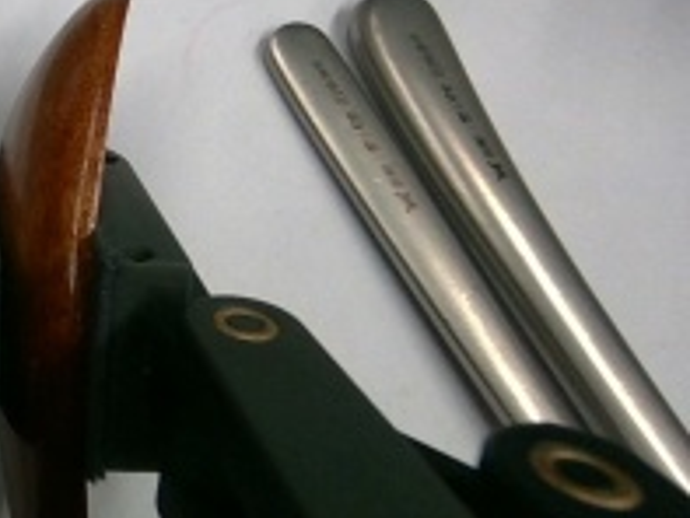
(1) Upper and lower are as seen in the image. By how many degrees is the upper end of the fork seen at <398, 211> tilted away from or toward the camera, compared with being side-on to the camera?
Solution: away from the camera by 4°
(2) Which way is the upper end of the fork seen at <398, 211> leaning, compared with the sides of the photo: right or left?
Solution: left
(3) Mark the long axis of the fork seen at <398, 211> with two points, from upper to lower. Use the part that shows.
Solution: <278, 27> and <541, 430>
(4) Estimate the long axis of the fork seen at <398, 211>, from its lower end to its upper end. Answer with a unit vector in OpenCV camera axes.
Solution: [-0.47, -0.88, 0.05]
